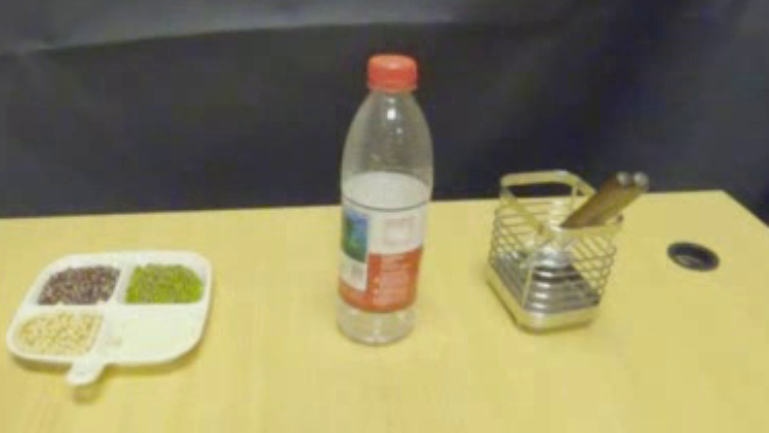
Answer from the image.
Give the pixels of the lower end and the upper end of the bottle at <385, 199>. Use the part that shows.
<370, 343> and <393, 54>

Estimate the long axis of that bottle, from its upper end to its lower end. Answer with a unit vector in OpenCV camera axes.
(-0.07, 0.94, 0.34)

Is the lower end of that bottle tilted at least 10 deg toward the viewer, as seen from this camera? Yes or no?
no

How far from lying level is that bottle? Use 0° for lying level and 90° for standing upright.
82 deg

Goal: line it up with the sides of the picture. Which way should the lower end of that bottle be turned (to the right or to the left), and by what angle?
turn it to the right by 5 deg

